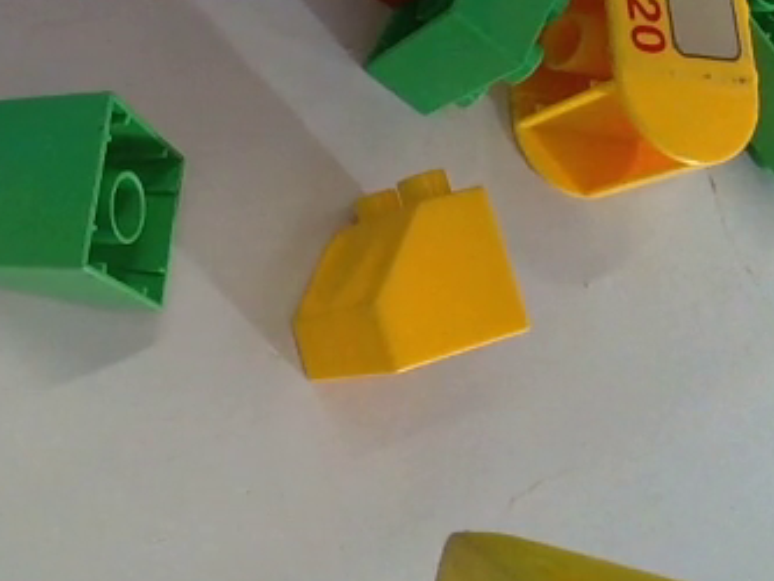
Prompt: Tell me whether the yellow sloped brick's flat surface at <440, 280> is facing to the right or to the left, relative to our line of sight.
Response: Right

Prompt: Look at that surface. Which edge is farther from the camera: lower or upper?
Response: Upper

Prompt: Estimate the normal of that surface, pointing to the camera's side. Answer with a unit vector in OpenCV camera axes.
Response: [0.52, -0.17, -0.83]

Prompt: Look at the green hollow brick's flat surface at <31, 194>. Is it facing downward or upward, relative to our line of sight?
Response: Up

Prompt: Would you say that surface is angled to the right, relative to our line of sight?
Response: No

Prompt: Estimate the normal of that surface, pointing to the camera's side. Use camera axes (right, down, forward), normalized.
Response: [-0.24, -0.22, -0.95]

